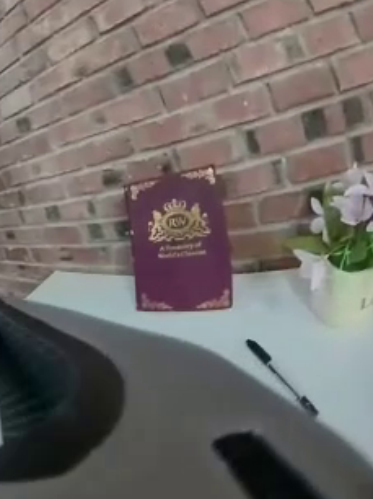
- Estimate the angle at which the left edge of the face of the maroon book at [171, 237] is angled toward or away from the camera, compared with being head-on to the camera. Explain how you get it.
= Normal (right, down, forward): x=-0.08, y=0.08, z=-0.99
Result: 7 deg away
